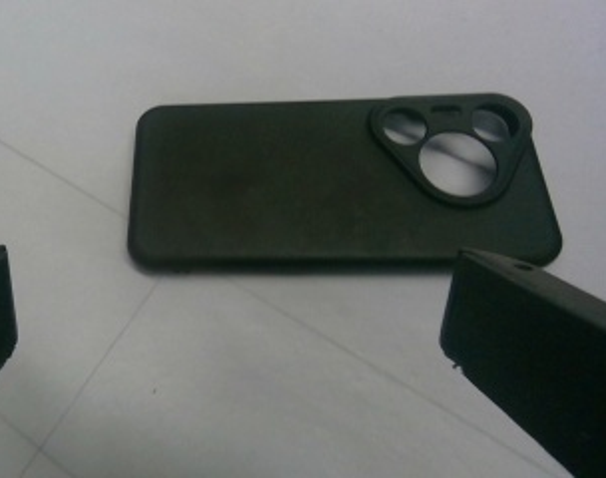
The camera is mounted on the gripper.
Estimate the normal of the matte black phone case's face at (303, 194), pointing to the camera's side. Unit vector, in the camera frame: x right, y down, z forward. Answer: x=0.15, y=-0.34, z=-0.93
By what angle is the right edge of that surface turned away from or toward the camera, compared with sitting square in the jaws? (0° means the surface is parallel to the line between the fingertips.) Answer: 6 degrees toward
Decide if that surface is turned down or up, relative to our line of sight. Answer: up
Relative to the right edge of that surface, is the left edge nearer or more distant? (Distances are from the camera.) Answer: nearer
